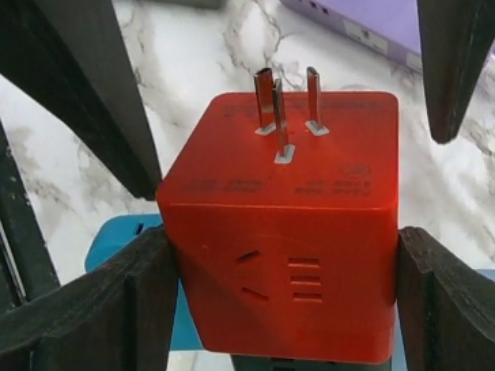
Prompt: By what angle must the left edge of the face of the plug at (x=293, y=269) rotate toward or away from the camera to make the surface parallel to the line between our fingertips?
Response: turn it toward the camera by 8 deg

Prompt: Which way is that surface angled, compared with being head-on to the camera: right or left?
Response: left

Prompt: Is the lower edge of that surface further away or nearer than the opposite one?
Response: further away

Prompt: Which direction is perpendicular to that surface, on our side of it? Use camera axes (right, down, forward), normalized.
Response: (-0.22, 0.59, -0.78)

